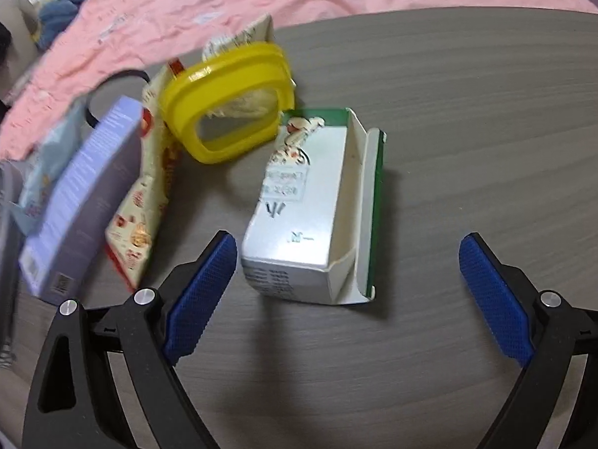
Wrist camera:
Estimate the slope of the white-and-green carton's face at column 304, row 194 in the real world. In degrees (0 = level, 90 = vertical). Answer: 2 degrees.
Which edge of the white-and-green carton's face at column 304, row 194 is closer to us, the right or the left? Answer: The right edge.
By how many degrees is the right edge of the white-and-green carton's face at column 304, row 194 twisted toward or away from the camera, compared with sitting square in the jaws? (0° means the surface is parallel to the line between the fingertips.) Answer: 7 degrees toward the camera.
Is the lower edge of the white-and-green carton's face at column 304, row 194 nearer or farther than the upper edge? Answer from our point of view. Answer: Nearer.
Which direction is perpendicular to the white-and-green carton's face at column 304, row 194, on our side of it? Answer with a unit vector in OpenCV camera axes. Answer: x=-0.26, y=-0.37, z=-0.89
